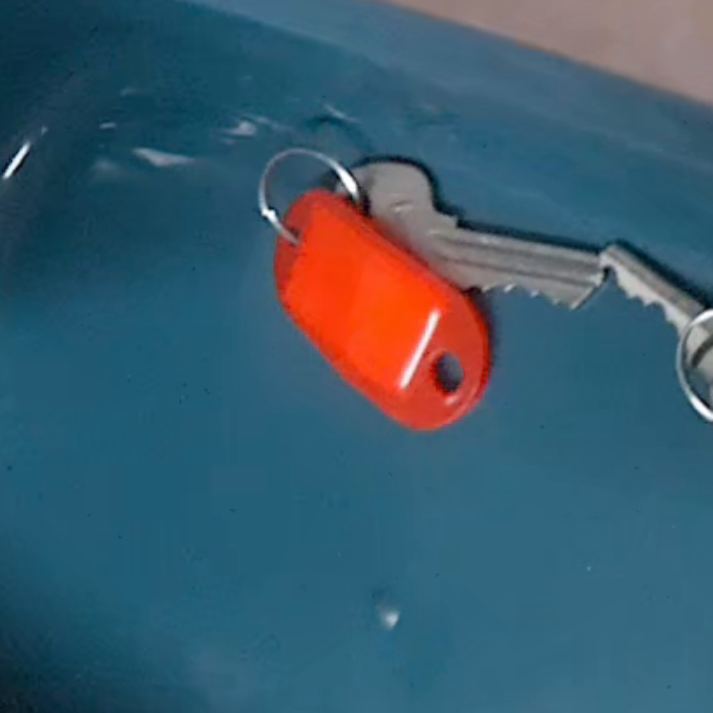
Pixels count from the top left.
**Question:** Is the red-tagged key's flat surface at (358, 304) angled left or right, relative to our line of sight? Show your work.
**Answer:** Normal (right, down, forward): x=-0.68, y=0.02, z=-0.74
Result: left

